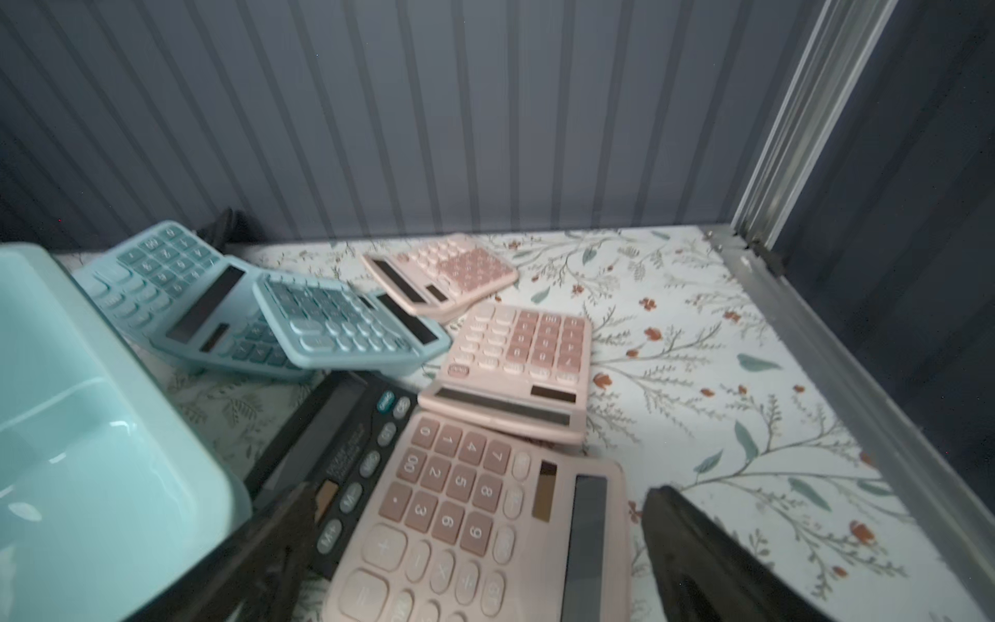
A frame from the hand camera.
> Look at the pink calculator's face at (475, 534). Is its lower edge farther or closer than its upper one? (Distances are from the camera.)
Closer.
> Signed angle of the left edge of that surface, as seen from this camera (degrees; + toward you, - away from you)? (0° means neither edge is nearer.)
-5
